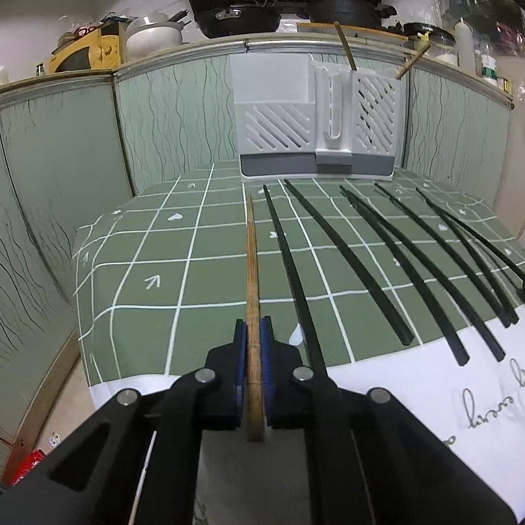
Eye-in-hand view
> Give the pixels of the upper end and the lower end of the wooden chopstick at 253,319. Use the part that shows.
250,195 and 255,441
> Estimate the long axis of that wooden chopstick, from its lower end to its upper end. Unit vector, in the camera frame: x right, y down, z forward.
(-0.05, -0.58, 0.81)
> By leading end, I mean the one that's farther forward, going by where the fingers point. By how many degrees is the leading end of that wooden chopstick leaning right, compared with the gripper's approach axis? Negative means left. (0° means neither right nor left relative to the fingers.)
0
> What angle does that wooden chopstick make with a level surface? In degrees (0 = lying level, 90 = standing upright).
3 deg.
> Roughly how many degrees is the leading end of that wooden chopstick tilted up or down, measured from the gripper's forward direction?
Up by 21 deg.
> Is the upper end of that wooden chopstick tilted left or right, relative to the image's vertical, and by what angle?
Left by 1 deg.
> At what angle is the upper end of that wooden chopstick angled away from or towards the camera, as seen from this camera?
Away by 56 deg.
